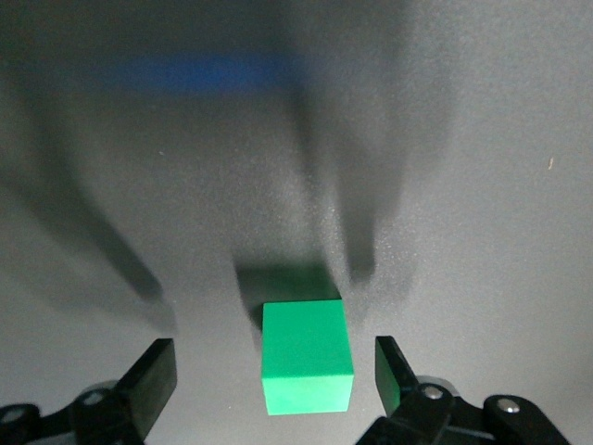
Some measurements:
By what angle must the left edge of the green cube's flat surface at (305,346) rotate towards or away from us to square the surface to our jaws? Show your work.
Normal (right, down, forward): x=-0.02, y=-0.70, z=-0.71
Line between the fingertips: x=1.00, y=-0.02, z=-0.01
Result: 0°

